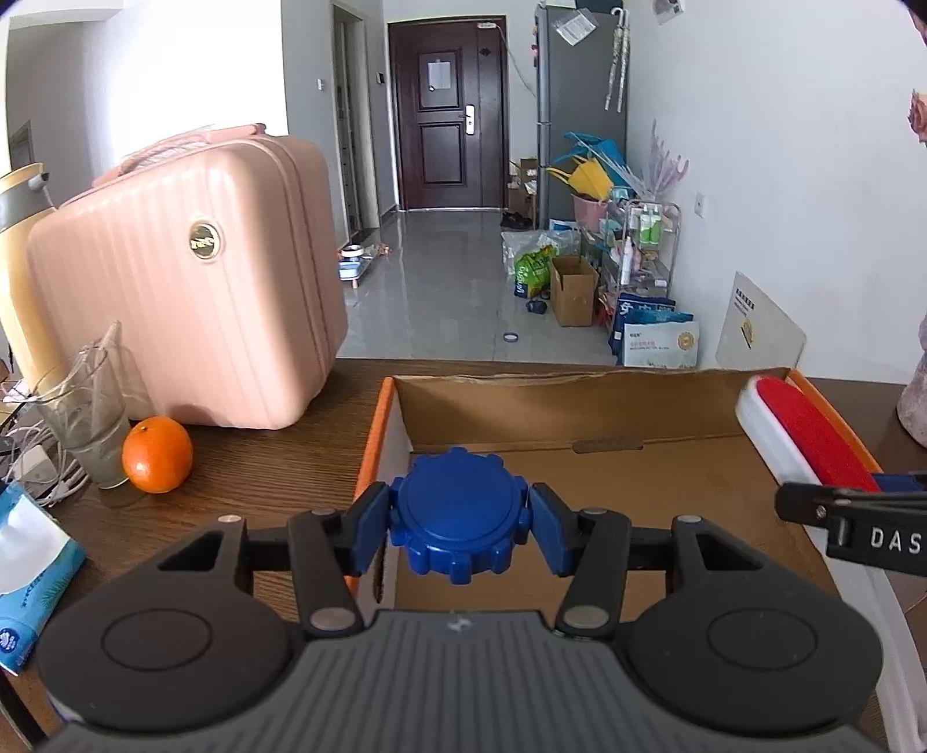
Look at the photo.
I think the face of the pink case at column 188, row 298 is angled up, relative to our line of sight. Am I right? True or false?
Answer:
False
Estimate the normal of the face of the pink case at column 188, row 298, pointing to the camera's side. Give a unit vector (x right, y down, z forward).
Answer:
(-0.03, 0.57, -0.82)
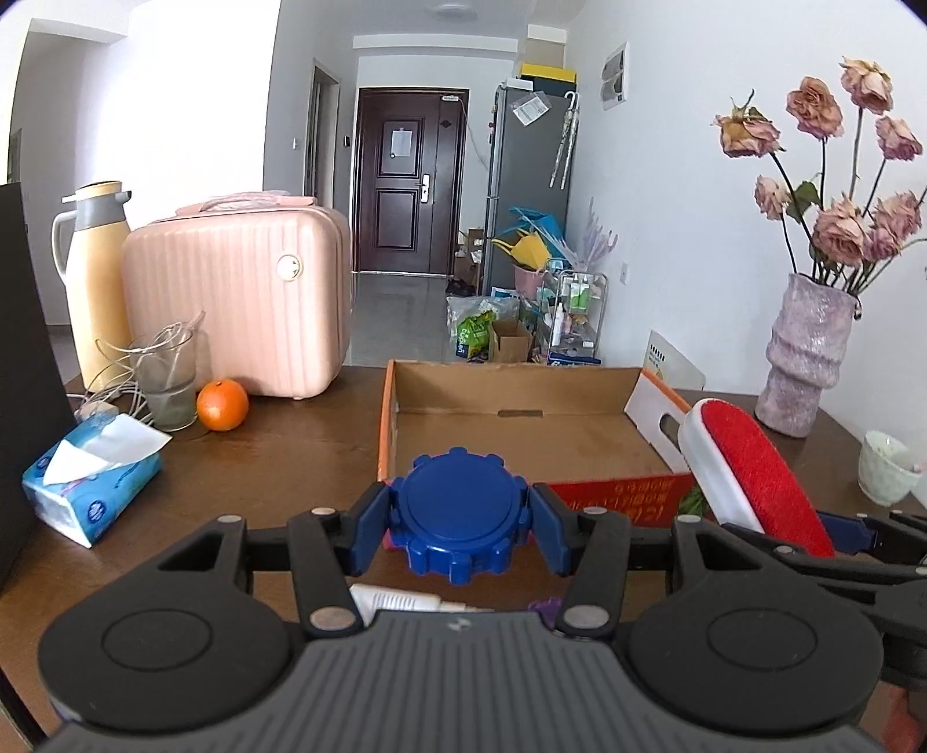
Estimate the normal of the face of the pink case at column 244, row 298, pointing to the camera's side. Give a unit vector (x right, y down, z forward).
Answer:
(0.07, 0.43, -0.90)
